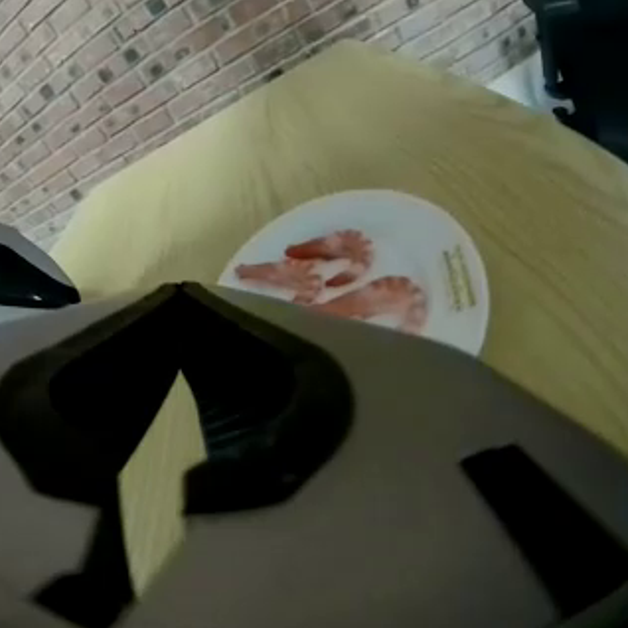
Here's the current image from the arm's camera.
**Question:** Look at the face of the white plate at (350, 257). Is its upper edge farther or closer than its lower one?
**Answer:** Farther

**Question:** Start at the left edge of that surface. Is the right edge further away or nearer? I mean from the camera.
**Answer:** Nearer

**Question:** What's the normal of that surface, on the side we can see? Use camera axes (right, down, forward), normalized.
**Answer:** (-0.32, -0.39, -0.86)

